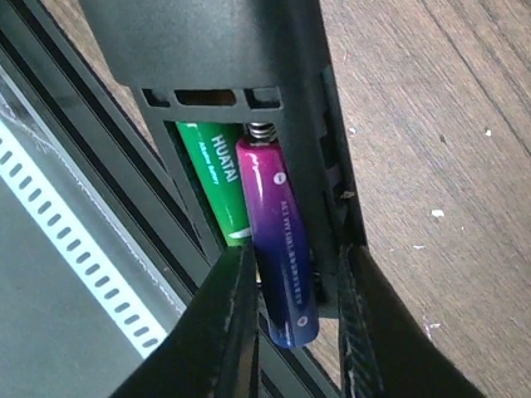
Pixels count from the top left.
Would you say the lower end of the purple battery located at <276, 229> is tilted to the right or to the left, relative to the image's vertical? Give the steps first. Ends: lower <301, 347>; upper <253, 122>
Result: Right.
